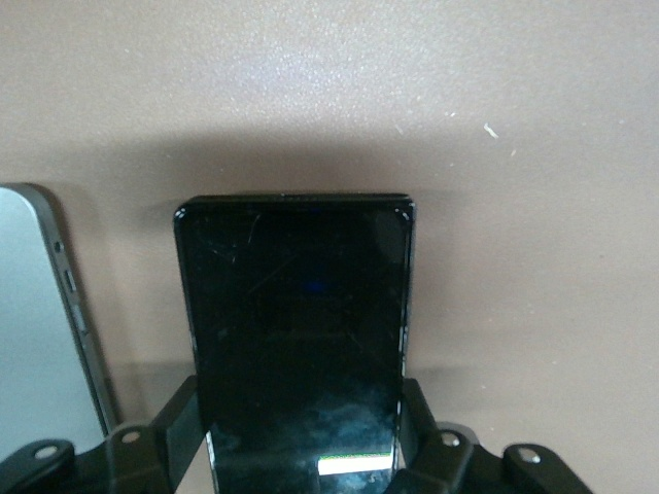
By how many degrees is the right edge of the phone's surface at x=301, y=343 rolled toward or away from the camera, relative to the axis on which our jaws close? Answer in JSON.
{"direction": "away", "degrees": 1}

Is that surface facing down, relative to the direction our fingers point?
Yep

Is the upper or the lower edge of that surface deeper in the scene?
Lower

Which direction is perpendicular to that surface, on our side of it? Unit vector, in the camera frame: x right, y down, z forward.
(0.02, 0.33, -0.94)

